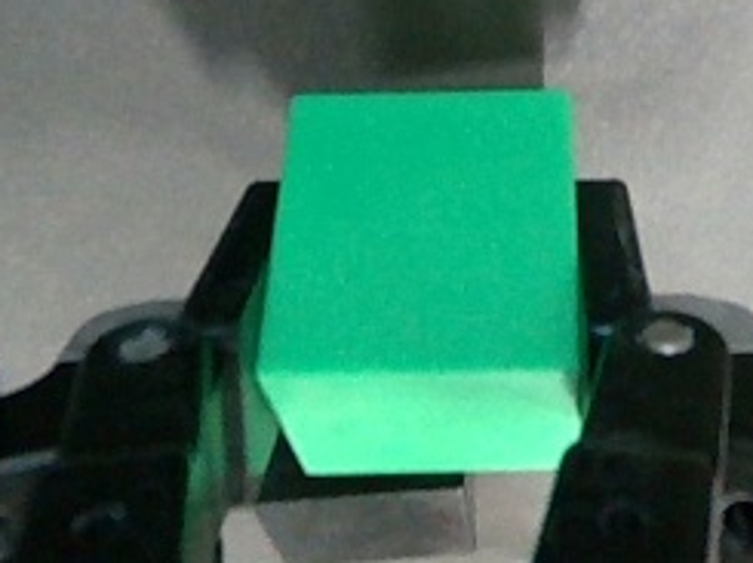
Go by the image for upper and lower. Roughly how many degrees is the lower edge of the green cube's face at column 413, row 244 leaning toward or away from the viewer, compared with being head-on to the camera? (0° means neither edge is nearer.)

26° toward

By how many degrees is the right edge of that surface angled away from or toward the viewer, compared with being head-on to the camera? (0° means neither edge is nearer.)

5° toward

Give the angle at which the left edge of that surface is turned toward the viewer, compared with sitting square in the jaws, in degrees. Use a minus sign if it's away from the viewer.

0

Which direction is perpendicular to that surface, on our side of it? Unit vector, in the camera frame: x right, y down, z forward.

[-0.11, -0.40, -0.91]

